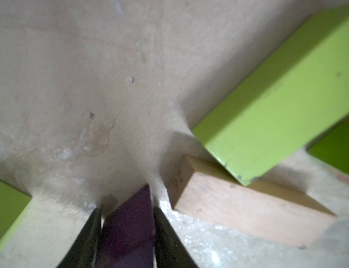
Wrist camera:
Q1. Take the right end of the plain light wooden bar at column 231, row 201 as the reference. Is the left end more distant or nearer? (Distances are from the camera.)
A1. nearer

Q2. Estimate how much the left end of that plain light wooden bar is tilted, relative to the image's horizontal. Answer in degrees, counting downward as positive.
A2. -18

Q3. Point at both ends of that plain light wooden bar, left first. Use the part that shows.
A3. column 169, row 181 and column 336, row 236

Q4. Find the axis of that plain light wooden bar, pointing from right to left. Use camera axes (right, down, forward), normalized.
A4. x=-0.89, y=-0.30, z=-0.34

